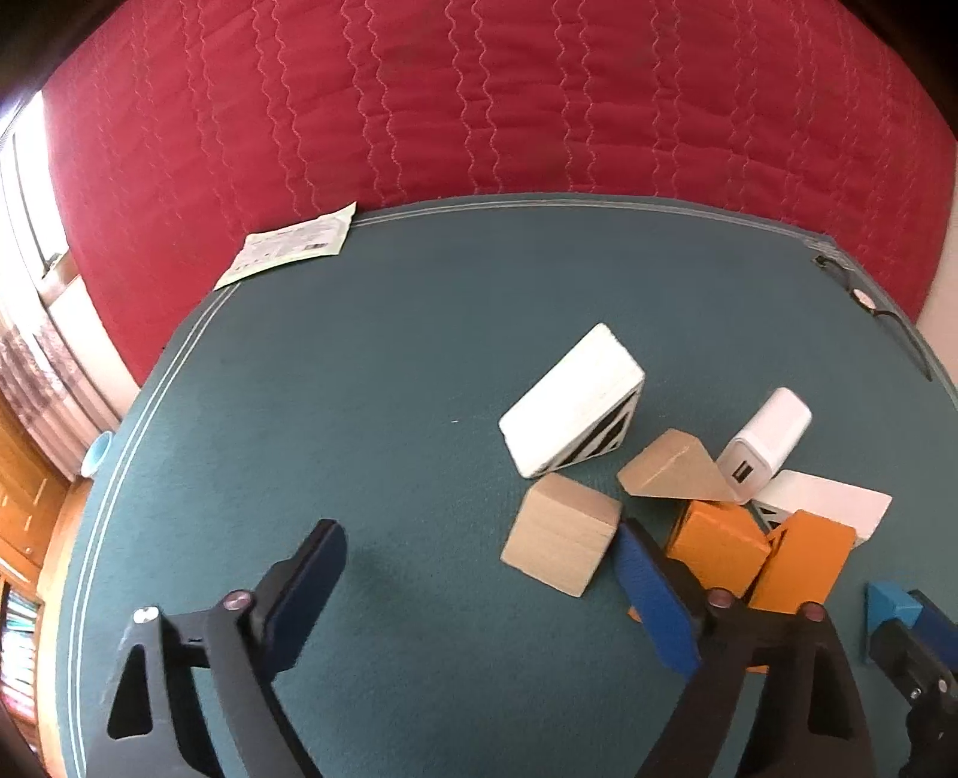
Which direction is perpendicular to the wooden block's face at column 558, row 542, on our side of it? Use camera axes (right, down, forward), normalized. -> [-0.49, 0.07, -0.87]
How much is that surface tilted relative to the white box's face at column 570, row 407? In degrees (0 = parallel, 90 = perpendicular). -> 29°
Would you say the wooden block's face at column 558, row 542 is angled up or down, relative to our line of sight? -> down
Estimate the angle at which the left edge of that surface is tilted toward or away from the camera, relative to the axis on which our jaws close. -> 30° away from the camera
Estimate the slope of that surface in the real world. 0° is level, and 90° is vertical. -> 50°
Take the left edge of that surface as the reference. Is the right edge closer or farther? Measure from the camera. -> closer
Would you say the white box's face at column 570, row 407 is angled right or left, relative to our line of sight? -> left
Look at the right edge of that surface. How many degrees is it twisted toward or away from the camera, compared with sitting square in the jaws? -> 48° toward the camera
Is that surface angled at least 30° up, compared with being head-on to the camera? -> no
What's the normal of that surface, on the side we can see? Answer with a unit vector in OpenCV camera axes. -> [-0.73, -0.28, -0.62]
